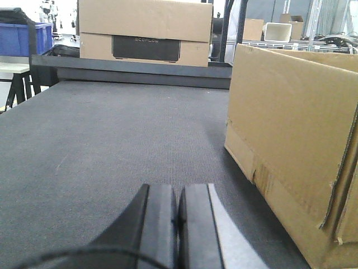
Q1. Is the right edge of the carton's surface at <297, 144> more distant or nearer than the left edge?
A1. nearer

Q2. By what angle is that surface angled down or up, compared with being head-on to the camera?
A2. down by 5°

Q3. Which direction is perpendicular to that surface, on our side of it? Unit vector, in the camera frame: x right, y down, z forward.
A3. (-0.99, 0.03, -0.15)

